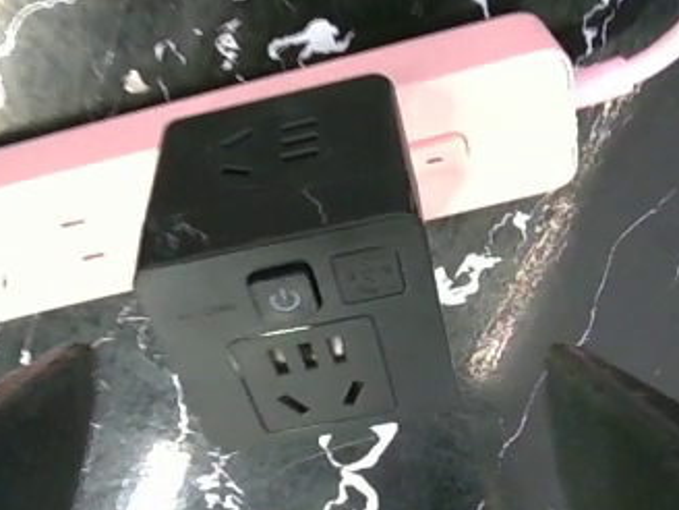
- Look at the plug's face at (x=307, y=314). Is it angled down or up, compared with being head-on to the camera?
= Down
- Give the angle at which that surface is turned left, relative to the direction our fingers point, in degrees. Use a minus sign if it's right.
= -1
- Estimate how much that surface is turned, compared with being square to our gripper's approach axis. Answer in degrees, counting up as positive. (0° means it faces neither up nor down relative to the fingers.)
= 16
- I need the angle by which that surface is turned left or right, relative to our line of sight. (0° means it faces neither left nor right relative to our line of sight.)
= 0 deg
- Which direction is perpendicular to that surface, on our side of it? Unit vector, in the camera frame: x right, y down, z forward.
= x=0.03, y=0.55, z=-0.83
